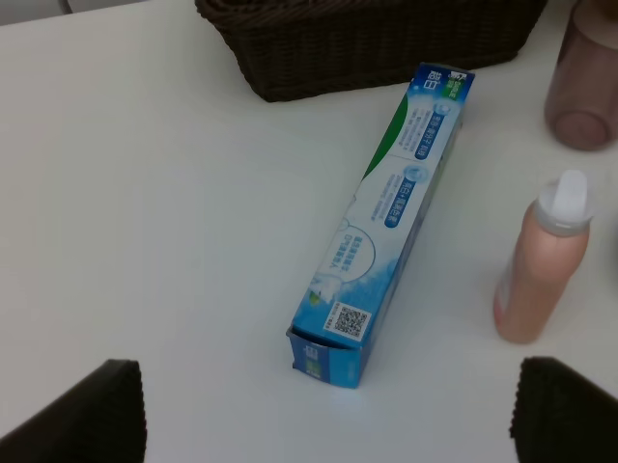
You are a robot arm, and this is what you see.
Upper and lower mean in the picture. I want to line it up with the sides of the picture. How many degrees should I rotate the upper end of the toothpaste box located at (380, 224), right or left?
turn it left by 24 degrees
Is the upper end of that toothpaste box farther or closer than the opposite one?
farther
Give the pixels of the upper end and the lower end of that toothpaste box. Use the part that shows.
(450, 65) and (314, 377)
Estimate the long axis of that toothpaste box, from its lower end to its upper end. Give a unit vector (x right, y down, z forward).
(0.39, -0.75, 0.53)
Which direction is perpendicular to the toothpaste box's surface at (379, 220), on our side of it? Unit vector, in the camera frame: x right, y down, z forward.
(-0.06, -0.59, -0.80)
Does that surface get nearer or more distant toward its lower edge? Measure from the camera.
nearer
